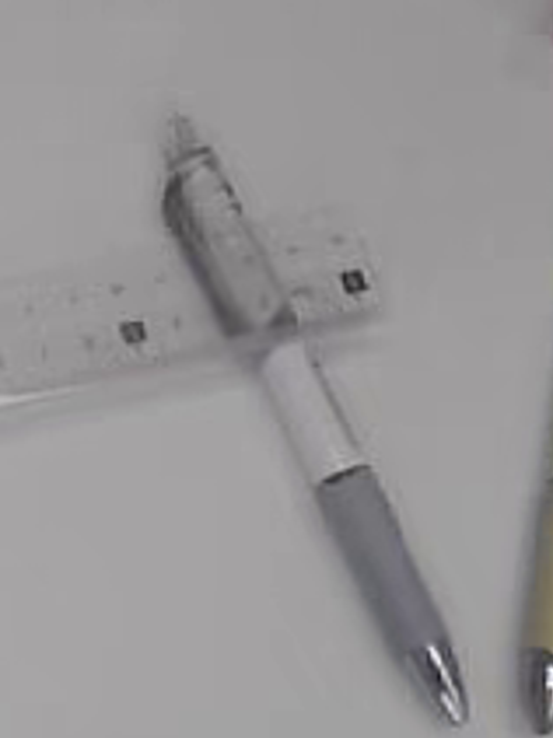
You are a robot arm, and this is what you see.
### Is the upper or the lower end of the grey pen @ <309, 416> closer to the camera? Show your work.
Ends: upper <163, 124>; lower <464, 722>
Axis, lower to upper (right, down, forward): (-0.42, -0.86, 0.29)
Result: The lower end

